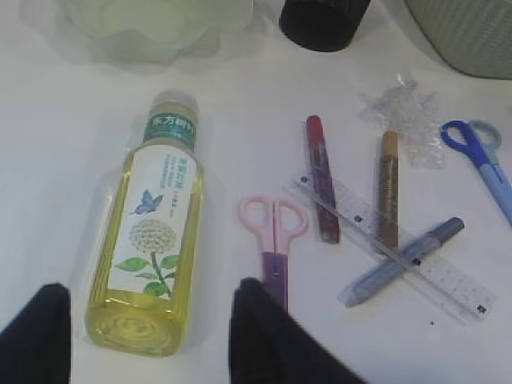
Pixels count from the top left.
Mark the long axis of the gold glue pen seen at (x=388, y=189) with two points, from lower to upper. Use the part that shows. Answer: (x=388, y=248) and (x=389, y=131)
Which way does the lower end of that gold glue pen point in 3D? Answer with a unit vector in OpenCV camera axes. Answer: (-0.15, 0.75, -0.65)
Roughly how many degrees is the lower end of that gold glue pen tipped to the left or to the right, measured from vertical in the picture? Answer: left by 1°
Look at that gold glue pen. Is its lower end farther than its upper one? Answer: no
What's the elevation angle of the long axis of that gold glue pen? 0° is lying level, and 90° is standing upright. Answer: 1°
